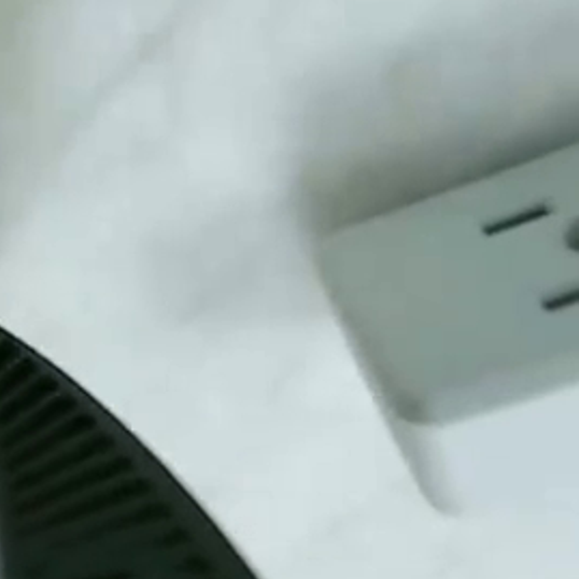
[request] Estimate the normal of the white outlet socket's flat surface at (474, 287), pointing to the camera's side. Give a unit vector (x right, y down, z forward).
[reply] x=-0.28, y=-0.62, z=-0.73
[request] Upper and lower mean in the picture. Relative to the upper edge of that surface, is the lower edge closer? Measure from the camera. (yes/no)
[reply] Yes.
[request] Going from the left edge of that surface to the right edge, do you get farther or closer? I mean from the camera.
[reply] Closer.
